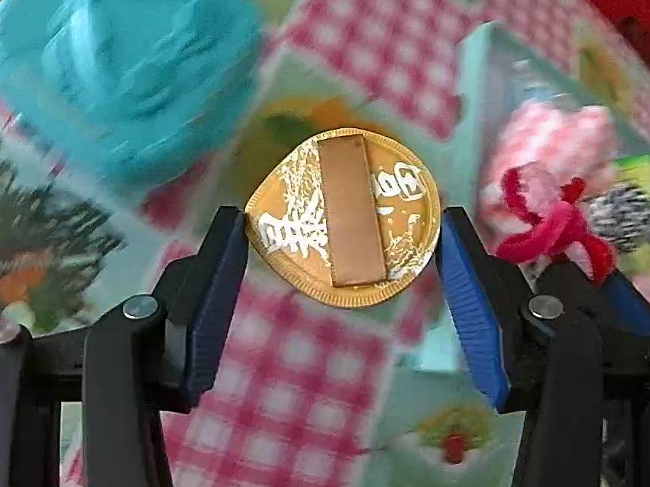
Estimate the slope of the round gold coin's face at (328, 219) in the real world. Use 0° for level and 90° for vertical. 34°.
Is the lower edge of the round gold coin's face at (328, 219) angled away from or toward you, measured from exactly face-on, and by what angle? 14° toward.
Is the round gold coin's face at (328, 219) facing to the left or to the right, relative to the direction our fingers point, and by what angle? 10° left.
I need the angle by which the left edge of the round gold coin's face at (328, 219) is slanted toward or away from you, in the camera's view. 7° away.
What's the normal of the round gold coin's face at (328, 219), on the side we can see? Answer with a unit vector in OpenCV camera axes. x=-0.13, y=-0.19, z=-0.97
